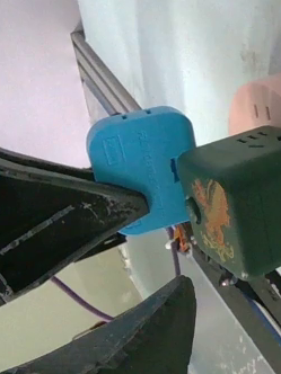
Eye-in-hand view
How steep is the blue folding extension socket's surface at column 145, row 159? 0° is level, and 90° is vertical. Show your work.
Normal (right, down, forward): (0.18, 0.30, -0.94)
Up: (-0.91, 0.34, -0.23)
Result: 81°
